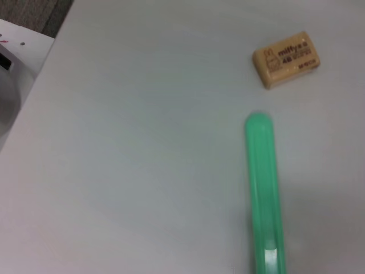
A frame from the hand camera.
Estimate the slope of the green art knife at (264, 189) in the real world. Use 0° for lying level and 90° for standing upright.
4 deg
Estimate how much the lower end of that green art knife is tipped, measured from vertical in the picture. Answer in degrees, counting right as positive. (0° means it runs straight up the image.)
5
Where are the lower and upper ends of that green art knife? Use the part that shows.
(271, 273) and (258, 112)
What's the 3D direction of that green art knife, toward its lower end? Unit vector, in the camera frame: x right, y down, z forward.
(0.01, 0.96, -0.26)
